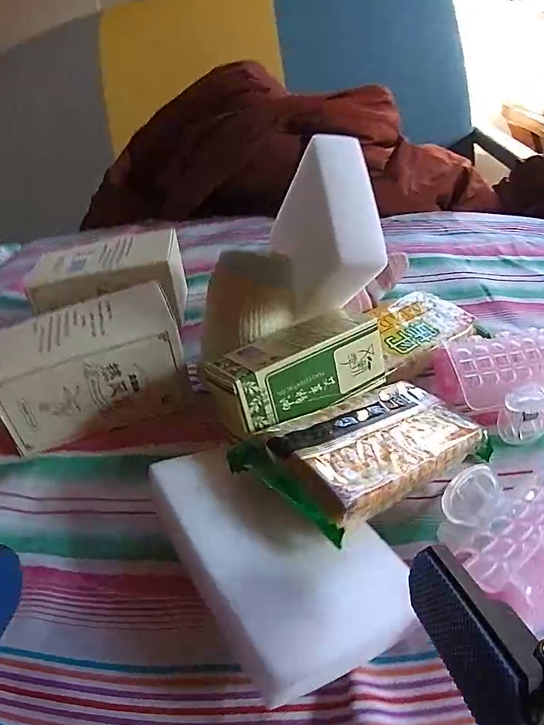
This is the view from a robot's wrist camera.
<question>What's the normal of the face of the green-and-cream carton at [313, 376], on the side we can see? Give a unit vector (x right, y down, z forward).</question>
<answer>[0.49, 0.02, -0.87]</answer>
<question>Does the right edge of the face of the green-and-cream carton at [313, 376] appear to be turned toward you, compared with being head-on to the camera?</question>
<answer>No.</answer>
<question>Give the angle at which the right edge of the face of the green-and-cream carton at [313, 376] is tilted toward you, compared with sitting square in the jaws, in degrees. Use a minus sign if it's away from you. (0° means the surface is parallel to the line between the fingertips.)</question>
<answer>-23</answer>
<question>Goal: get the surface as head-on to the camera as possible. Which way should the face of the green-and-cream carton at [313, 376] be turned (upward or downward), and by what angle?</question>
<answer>Turn it 3° up.</answer>
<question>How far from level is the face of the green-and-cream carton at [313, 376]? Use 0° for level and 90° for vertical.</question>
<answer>62°.</answer>
